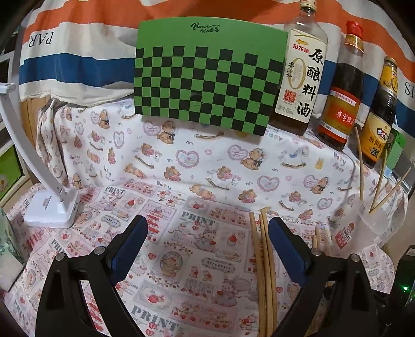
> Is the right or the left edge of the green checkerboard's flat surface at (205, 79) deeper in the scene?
left
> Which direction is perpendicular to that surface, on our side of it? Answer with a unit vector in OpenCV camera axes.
x=-0.19, y=0.57, z=-0.80
